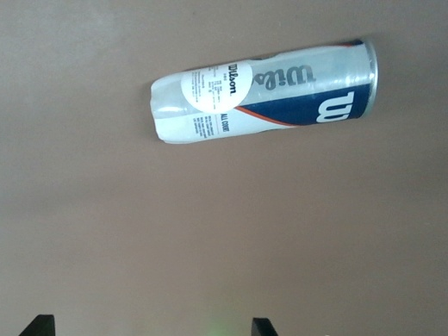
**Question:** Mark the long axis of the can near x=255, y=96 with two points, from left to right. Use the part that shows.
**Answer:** x=152, y=116 and x=377, y=73

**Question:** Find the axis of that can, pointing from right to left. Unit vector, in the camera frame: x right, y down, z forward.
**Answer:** [-0.99, 0.14, 0.05]

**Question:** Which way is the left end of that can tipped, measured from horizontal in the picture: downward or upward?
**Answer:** Downward.

